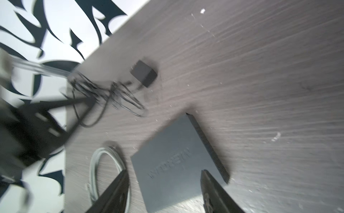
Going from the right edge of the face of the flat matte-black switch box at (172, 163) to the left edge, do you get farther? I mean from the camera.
yes
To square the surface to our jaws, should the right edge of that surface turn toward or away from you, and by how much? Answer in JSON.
{"turn": "away", "degrees": 37}
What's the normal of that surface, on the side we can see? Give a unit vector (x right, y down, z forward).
(-0.55, -0.07, -0.83)
